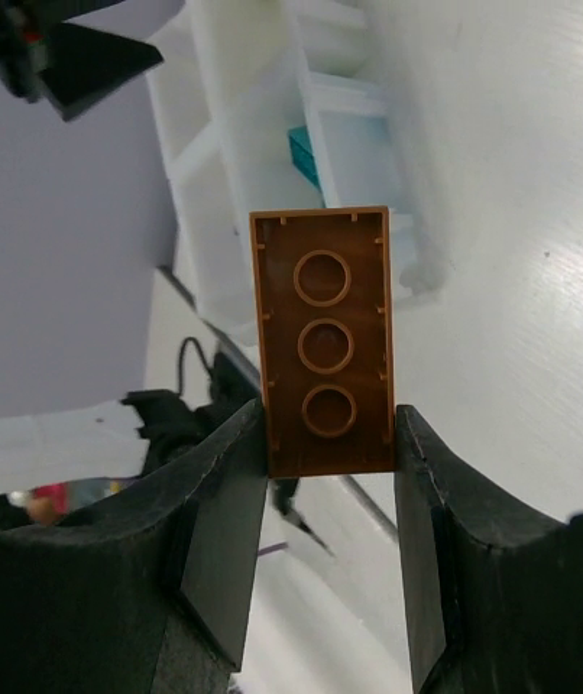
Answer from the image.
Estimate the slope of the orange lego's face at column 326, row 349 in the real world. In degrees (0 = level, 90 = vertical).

52°

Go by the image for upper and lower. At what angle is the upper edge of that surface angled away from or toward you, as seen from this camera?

toward me by 6°

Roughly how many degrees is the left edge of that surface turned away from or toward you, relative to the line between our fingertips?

toward me by 2°

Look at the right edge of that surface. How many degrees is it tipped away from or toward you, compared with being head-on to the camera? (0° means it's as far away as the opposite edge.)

toward me by 1°

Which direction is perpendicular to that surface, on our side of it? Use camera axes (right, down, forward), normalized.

[-0.08, 0.10, -0.99]

